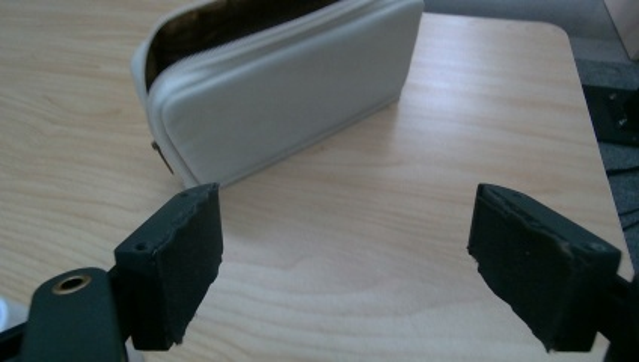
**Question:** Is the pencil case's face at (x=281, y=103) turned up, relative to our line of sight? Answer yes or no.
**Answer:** no

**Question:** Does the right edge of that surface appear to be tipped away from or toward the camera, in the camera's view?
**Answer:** away

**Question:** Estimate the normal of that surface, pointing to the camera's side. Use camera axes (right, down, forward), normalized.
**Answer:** (0.53, 0.66, -0.53)

